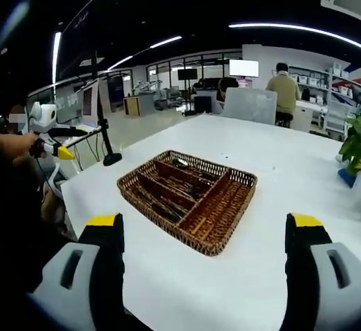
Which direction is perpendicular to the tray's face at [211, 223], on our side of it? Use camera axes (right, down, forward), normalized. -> (-0.11, -0.84, -0.54)
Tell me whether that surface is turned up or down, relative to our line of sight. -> Up.
